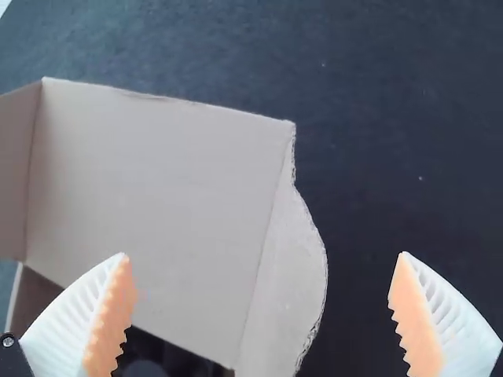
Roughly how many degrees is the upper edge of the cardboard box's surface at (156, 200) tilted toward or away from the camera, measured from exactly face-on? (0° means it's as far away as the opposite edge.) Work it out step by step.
Normal (right, down, forward): (-0.34, 0.07, -0.94)
Result: 7° toward the camera.
